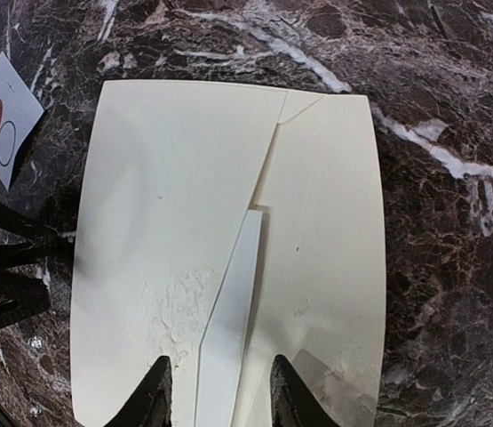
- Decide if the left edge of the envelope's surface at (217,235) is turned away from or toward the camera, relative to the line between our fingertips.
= Away
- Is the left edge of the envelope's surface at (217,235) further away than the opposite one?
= Yes
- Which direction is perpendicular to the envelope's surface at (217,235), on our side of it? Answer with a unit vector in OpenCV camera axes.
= (-0.28, 0.01, -0.96)
